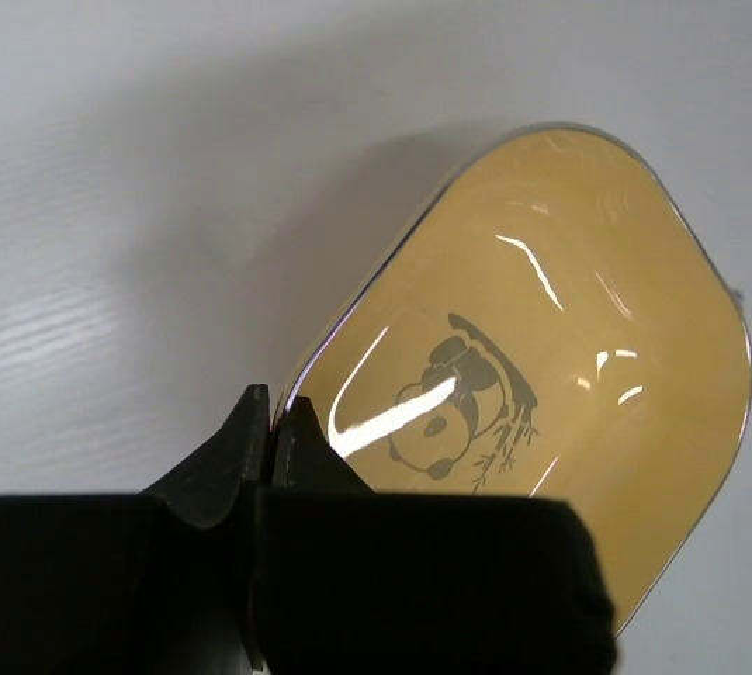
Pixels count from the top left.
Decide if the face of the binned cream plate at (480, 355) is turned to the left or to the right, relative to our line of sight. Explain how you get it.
Normal (right, down, forward): [0.39, 0.11, -0.92]
Result: Right
